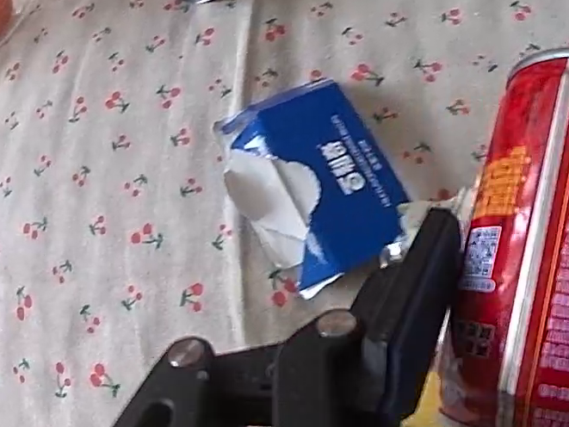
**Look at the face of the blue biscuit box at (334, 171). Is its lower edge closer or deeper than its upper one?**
Closer

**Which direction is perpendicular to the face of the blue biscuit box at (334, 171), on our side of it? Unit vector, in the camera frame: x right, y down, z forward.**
[-0.12, -0.36, -0.93]

